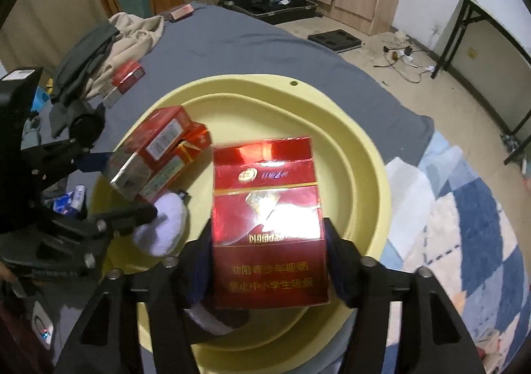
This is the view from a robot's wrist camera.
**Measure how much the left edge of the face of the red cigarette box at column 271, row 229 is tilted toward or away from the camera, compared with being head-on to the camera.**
2° away from the camera

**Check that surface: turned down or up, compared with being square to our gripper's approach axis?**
up

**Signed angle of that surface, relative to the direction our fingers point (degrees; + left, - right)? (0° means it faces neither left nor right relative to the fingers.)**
5

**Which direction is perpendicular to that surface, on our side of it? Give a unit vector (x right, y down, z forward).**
(-0.07, -0.31, -0.95)

